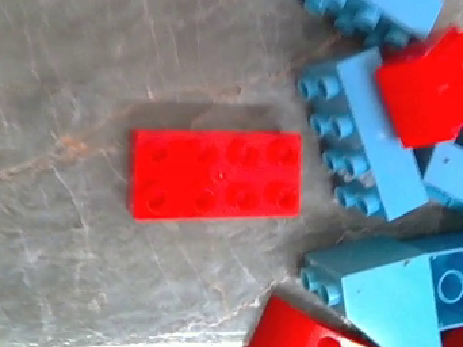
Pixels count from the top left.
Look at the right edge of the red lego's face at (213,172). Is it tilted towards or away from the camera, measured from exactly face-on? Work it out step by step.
Normal (right, down, forward): [0.34, 0.13, -0.93]
Result: away

